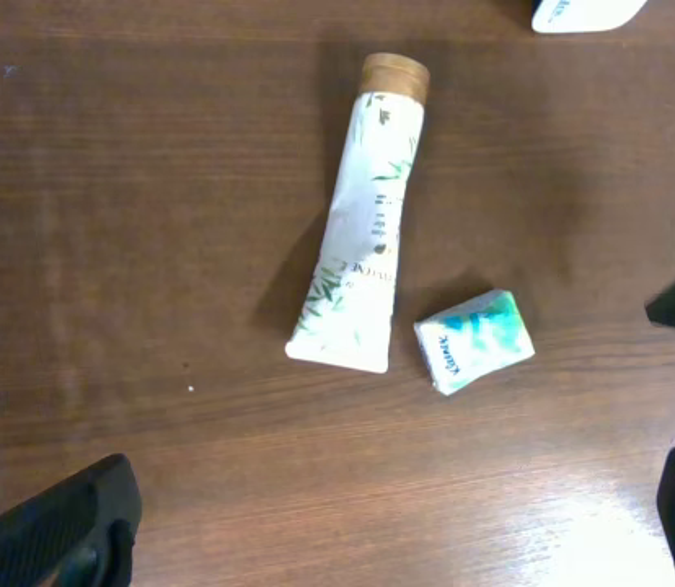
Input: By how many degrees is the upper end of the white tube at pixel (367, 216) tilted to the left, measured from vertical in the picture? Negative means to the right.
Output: -11
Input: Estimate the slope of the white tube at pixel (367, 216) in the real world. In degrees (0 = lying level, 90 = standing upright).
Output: 6 degrees
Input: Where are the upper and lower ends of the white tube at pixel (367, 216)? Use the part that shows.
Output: (398, 55) and (339, 366)
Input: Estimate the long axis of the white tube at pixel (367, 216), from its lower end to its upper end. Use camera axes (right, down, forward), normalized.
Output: [0.18, -0.98, -0.03]
